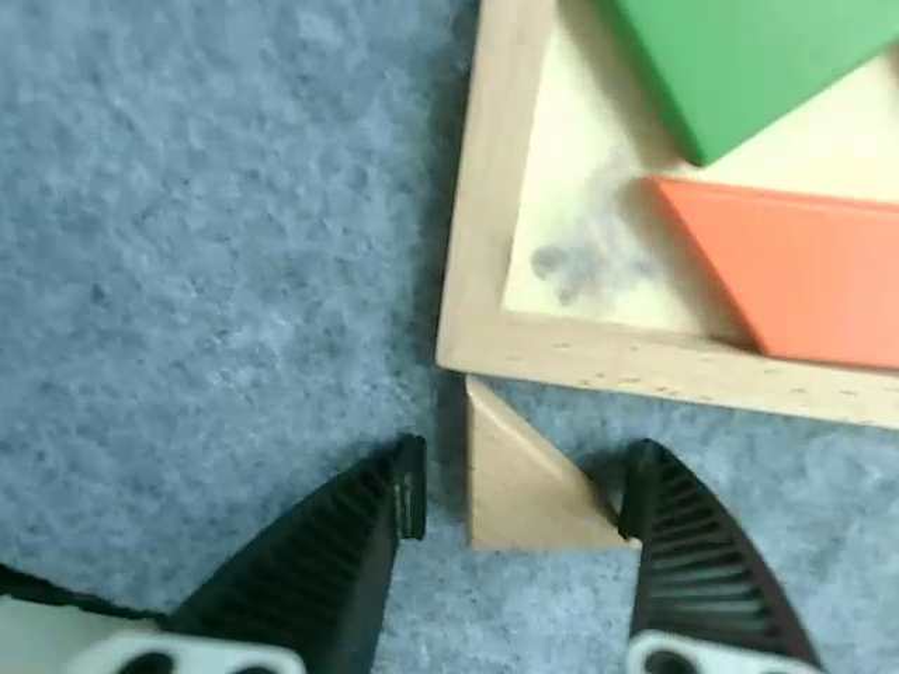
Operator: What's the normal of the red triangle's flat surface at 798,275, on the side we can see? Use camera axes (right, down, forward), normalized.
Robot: [-0.01, 0.36, -0.93]
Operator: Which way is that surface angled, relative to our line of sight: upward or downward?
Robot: Down.
